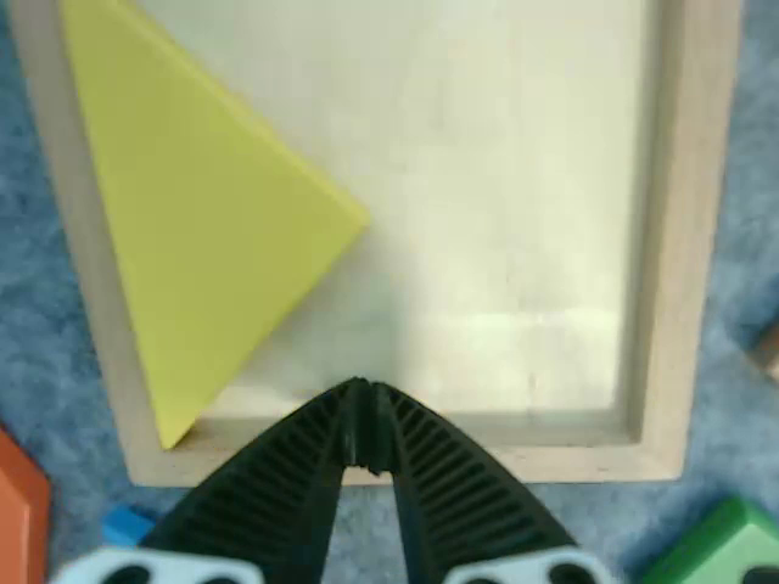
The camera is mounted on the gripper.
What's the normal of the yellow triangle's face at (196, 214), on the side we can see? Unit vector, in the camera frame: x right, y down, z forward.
[-0.10, 0.28, -0.95]
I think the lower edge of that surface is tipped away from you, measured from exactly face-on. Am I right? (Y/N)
Y
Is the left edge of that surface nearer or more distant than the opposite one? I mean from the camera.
more distant
